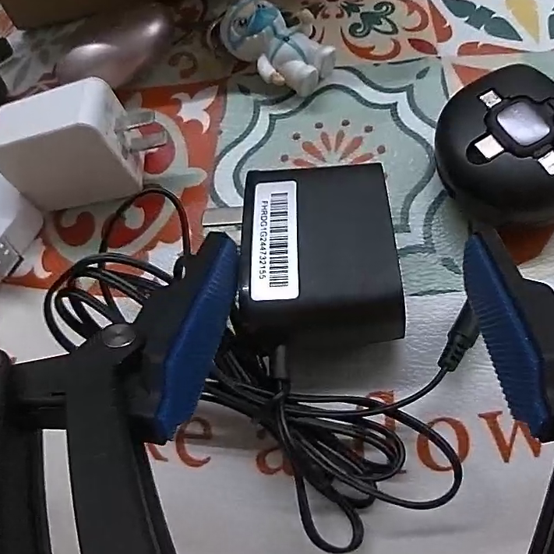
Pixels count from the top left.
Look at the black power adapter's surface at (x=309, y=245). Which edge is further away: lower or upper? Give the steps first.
Normal (right, down, forward): [-0.16, -0.44, -0.88]
Result: upper

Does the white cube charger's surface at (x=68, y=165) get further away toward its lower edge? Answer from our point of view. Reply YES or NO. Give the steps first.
Normal (right, down, forward): [0.11, 0.90, -0.43]
Result: YES

